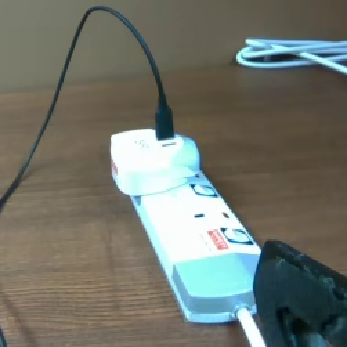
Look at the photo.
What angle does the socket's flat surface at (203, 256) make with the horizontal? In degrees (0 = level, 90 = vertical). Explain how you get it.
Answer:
Normal (right, down, forward): x=0.05, y=-0.80, z=-0.60
Up: x=0.03, y=-0.81, z=-0.58
Result: 2°
